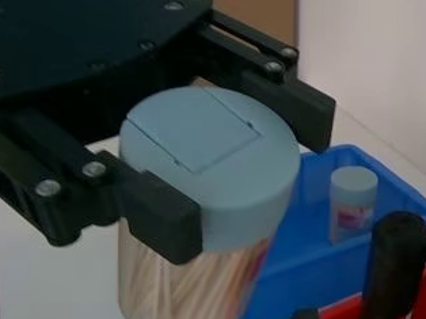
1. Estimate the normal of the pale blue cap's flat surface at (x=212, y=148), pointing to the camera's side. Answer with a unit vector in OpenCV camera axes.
(0.11, -0.68, -0.73)
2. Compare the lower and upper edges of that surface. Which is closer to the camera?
lower
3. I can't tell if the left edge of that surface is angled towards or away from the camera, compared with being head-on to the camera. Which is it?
towards
